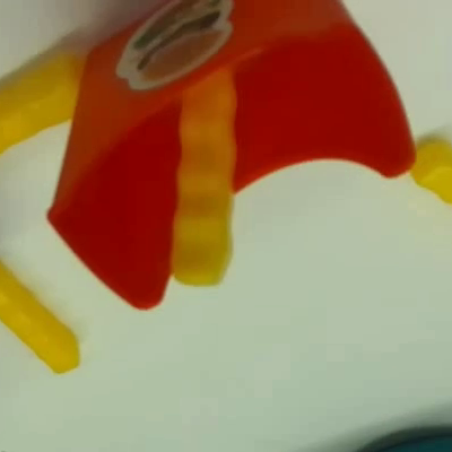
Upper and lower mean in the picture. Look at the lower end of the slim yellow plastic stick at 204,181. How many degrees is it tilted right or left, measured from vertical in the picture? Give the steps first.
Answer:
Ends: lower 196,285; upper 213,69
Result: left by 4 degrees
